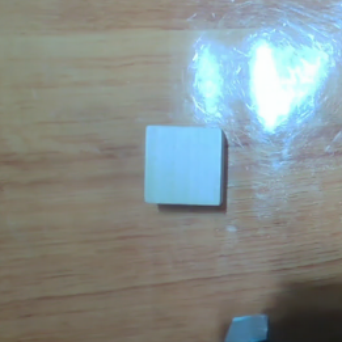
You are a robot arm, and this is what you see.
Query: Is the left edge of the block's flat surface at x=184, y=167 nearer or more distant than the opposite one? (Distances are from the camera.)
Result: more distant
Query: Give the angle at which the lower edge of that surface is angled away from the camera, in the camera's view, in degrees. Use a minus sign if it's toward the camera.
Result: 0
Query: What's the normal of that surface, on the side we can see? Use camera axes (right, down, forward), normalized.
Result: [-0.20, 0.01, -0.98]
